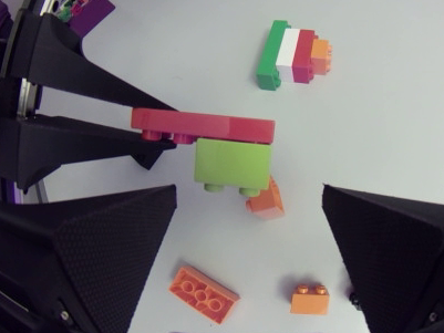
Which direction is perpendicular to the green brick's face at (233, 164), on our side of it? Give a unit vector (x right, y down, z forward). (-0.09, 0.14, -0.99)
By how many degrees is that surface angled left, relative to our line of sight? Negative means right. 3
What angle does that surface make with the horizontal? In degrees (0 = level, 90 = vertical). 29 degrees
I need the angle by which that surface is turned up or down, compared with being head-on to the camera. 7 degrees down
